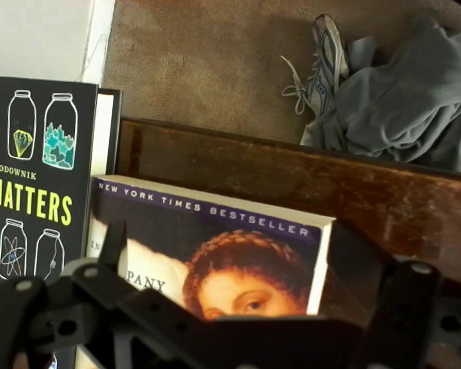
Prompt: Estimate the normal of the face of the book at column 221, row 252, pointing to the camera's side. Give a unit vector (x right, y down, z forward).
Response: x=-0.27, y=0.11, z=-0.96

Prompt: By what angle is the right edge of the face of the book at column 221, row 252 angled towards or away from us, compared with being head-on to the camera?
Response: 18 degrees towards us

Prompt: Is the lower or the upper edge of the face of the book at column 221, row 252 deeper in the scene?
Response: the lower edge

